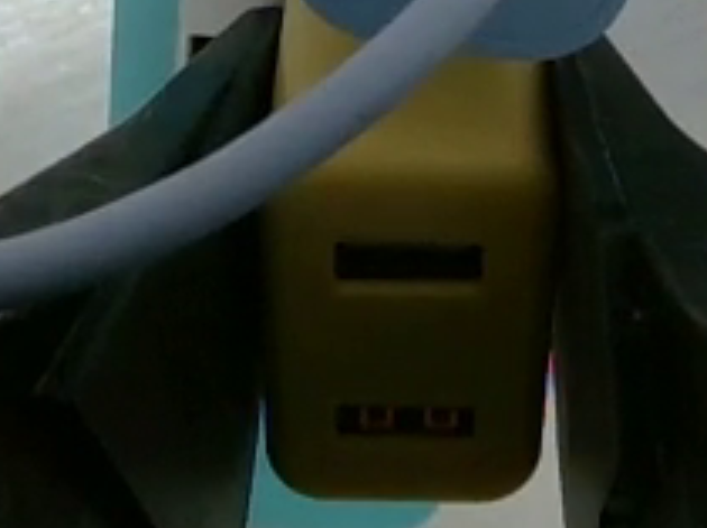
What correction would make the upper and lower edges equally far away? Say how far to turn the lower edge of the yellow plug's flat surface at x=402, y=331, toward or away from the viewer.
turn it toward the viewer by 40°

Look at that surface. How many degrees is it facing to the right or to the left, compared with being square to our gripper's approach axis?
to the right by 4°

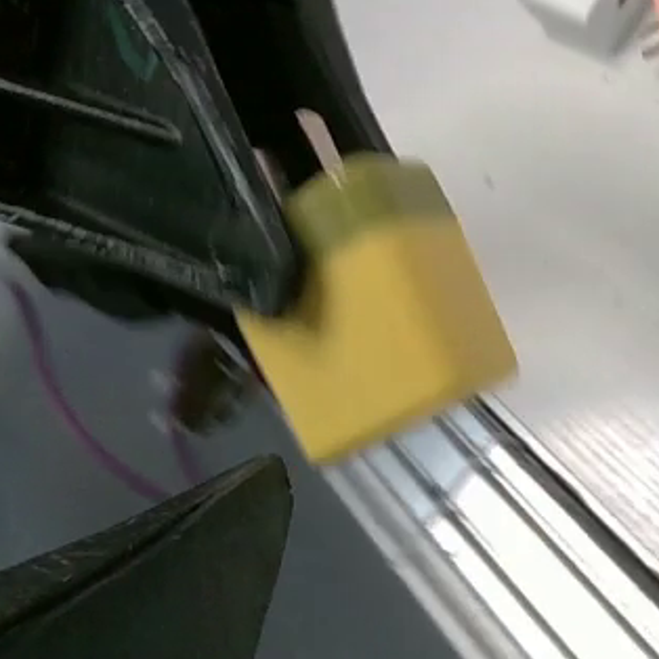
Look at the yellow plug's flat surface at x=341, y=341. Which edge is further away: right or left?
the left edge

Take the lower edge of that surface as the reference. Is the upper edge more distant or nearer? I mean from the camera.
nearer

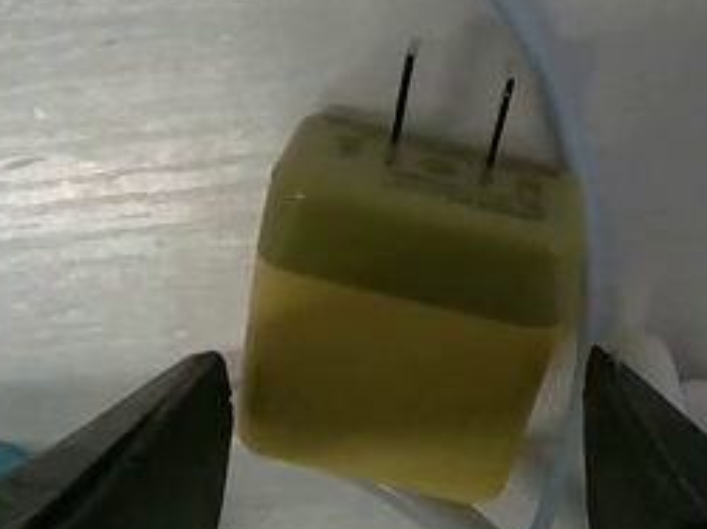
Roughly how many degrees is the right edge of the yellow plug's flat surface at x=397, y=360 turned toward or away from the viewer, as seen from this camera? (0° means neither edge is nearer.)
toward the viewer by 8°

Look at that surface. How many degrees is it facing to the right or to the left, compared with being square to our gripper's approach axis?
to the left by 4°

